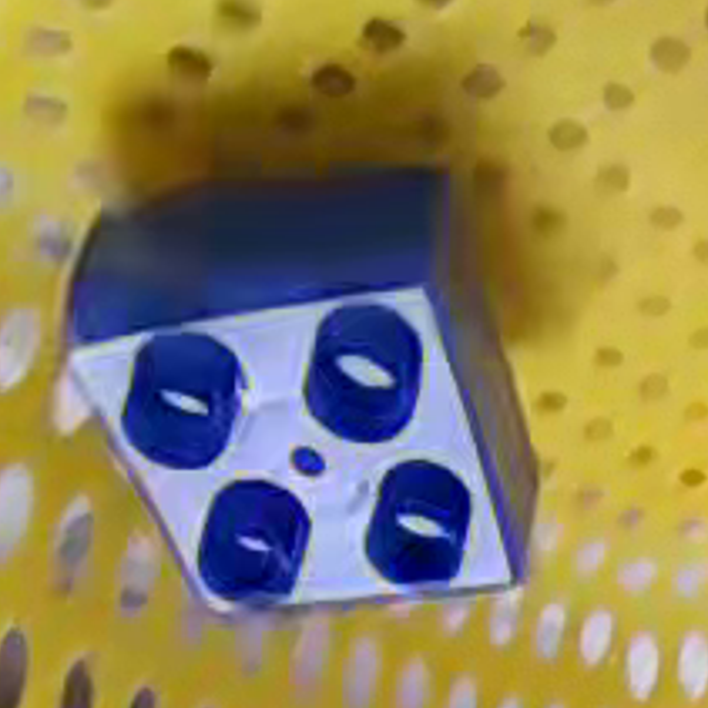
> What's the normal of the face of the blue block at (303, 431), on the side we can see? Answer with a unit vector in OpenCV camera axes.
x=-0.08, y=0.57, z=-0.82
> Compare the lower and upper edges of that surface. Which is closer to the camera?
The upper edge
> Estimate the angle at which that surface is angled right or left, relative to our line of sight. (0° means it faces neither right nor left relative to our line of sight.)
Left by 7 degrees
